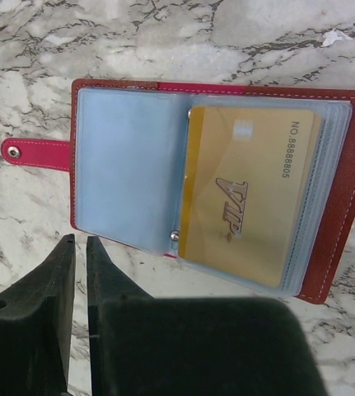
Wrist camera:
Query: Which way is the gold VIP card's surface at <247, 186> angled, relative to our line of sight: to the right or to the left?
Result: left
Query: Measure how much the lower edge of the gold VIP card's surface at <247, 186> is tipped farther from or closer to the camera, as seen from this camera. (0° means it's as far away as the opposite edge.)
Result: farther by 12 degrees
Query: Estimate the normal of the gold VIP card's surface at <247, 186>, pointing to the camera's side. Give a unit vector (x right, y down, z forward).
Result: (-0.37, 0.23, -0.90)
